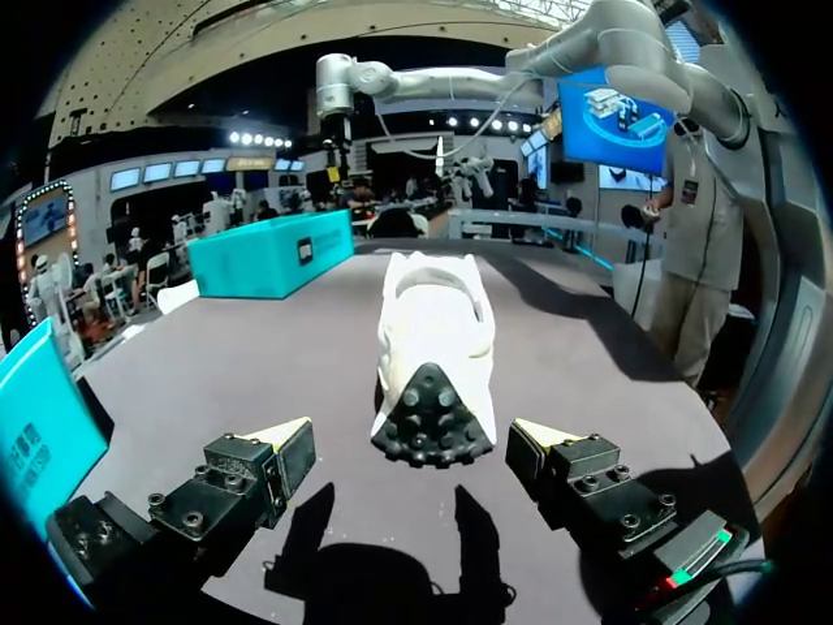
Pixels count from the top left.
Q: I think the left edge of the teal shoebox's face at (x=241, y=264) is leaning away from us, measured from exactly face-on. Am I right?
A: Yes.
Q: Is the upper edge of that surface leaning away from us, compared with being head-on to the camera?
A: No.
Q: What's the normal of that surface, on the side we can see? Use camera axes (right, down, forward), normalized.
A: (-0.18, 0.42, -0.89)
